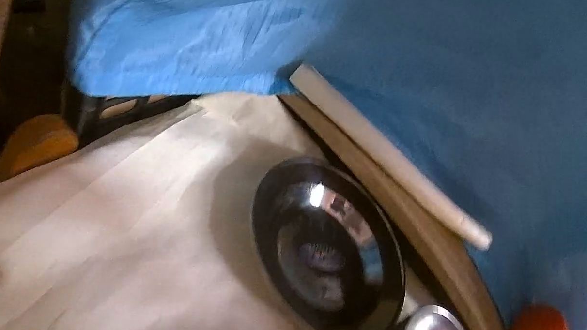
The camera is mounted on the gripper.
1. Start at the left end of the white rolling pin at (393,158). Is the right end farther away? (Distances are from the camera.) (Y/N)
Y
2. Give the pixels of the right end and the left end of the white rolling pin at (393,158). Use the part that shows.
(481,255) and (292,74)
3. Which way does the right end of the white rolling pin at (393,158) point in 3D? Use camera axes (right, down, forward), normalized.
(0.78, 0.61, 0.11)
